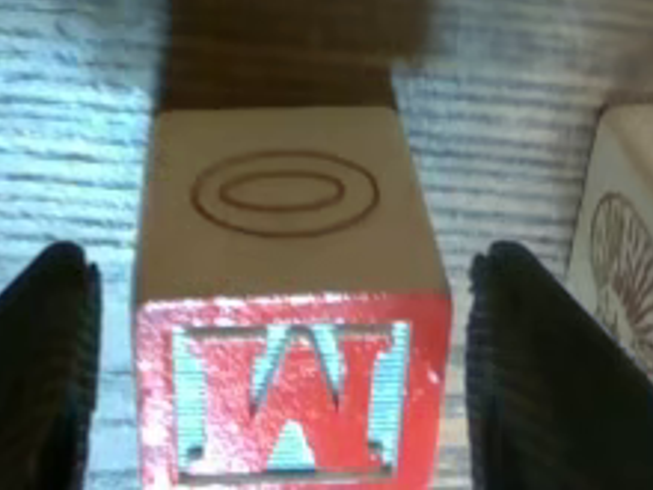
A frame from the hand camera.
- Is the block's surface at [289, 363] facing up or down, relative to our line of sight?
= Down.
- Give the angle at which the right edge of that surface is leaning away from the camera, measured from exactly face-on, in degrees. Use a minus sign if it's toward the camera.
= 5
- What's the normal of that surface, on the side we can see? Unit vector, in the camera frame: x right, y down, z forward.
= [0.10, 0.59, -0.80]
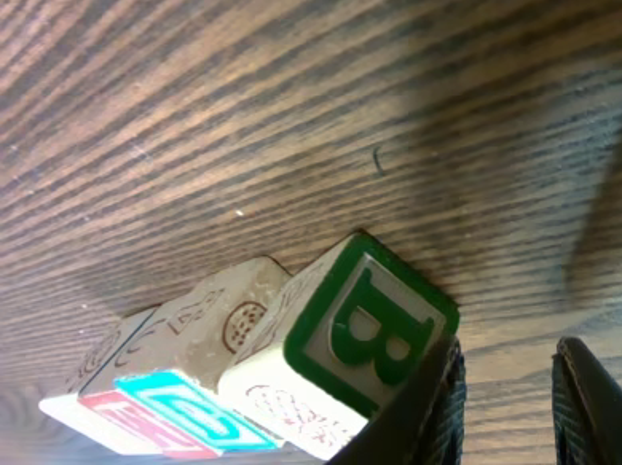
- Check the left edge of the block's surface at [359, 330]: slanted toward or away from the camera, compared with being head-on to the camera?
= Toward.
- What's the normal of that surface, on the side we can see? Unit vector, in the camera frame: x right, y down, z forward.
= [0.28, -0.26, -0.92]
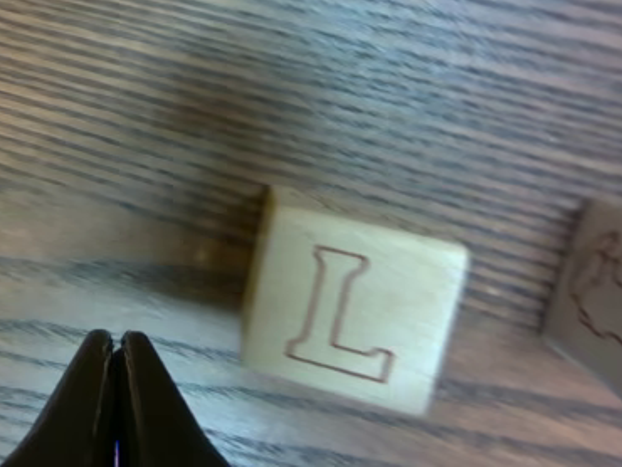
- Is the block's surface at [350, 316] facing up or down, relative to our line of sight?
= Down.
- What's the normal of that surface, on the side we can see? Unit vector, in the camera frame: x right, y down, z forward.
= [0.06, 0.22, -0.97]
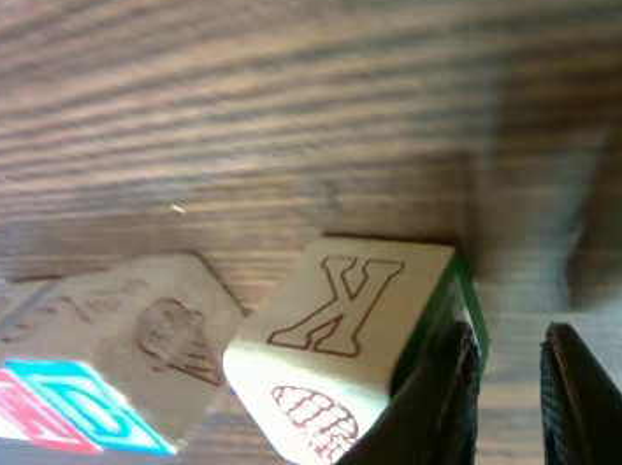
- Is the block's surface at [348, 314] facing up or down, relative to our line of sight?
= Up.
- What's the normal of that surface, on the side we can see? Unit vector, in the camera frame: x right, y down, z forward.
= [-0.38, -0.75, -0.55]
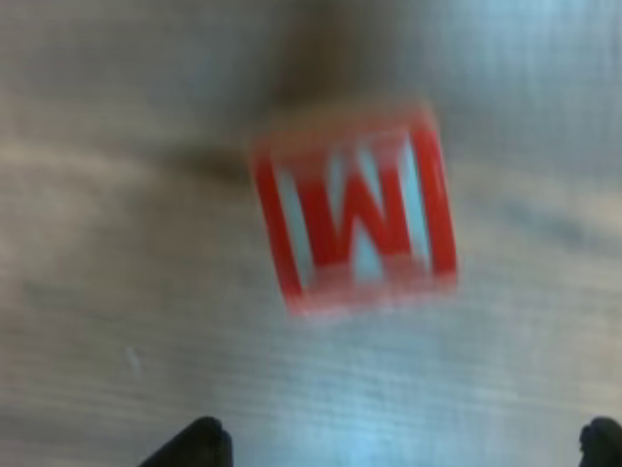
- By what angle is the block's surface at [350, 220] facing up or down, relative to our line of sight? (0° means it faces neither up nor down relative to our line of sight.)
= 14° down.
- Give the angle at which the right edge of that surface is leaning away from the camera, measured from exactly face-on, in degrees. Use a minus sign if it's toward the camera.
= -6
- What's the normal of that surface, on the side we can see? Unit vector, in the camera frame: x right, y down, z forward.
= [-0.16, 0.25, -0.95]
